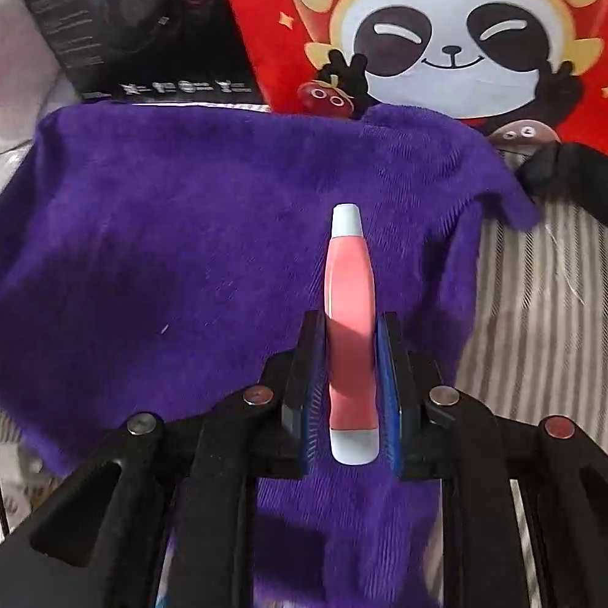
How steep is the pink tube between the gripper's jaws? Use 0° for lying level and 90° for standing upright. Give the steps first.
Ends: upper (347, 204); lower (356, 465)
Axis, lower to upper (right, down, forward): x=0.01, y=-0.97, z=0.25
Up: x=-0.18, y=-0.32, z=-0.93
Result: 4°

